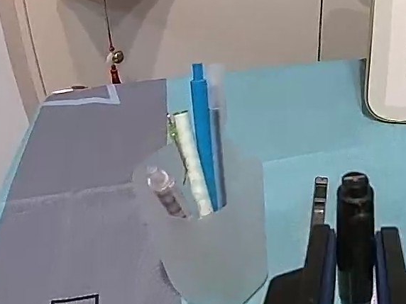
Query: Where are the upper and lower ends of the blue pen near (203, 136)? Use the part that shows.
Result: (196, 63) and (214, 209)
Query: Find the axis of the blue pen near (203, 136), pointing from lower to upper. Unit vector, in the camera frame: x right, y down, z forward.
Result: [-0.13, -0.97, -0.18]
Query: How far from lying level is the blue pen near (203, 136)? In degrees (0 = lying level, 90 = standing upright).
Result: 64°
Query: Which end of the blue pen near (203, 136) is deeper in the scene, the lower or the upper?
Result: Lower
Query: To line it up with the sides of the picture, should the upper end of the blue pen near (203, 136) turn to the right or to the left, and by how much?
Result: Turn it right by 7°
